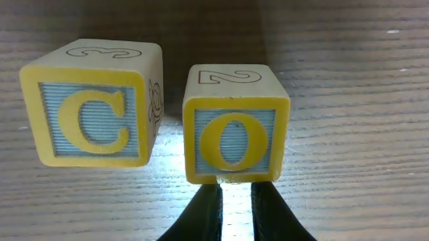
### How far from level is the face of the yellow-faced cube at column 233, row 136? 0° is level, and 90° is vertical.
5°

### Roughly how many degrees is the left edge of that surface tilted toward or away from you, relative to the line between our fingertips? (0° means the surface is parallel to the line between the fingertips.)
4° toward

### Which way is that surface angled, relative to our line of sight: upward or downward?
Down

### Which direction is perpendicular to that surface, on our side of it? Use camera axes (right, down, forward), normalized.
[-0.01, 0.41, -0.91]

